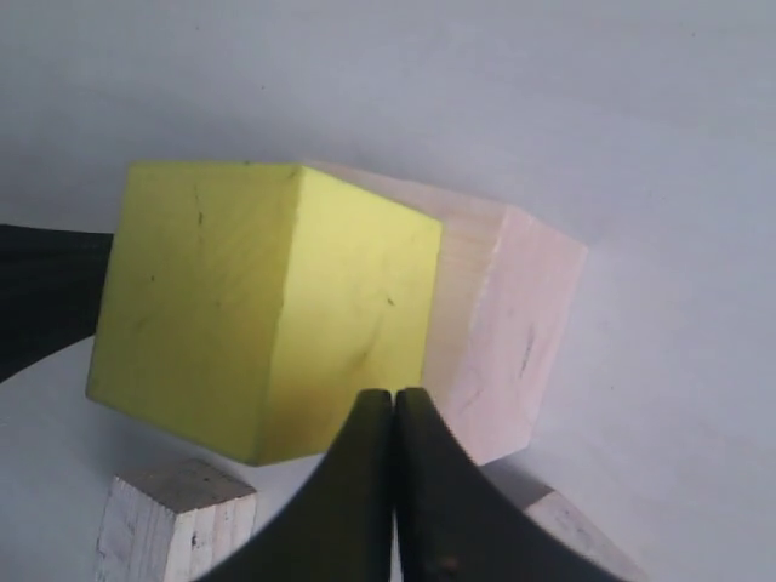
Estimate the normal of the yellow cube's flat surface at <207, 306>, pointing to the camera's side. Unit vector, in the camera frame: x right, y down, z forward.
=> (-0.54, -0.08, -0.84)
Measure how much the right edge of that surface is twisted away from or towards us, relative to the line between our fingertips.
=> Towards by 34°
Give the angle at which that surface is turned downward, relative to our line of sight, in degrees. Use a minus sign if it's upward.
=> -6
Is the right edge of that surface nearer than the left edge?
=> Yep
